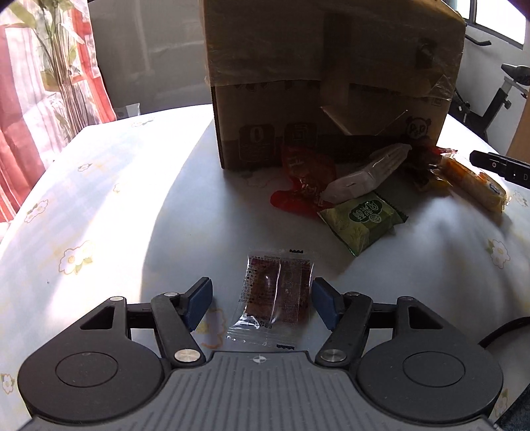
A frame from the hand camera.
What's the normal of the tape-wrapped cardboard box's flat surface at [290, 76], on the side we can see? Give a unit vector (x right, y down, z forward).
[0.16, 0.71, -0.69]
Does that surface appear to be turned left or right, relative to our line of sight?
right
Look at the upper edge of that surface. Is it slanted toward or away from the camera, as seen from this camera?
toward
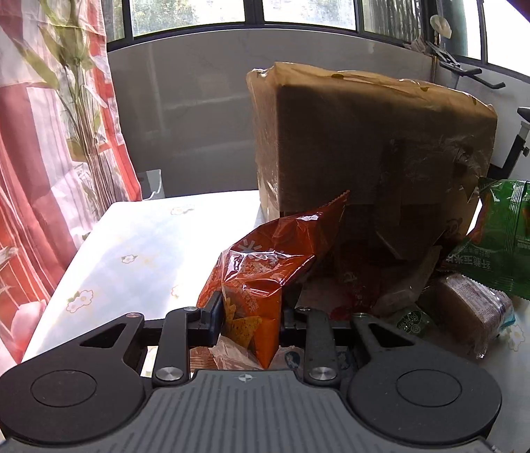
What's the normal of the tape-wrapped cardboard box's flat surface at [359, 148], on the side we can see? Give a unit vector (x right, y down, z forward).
[0.09, 0.57, -0.82]
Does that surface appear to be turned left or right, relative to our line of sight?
right
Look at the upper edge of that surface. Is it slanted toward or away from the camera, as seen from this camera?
toward
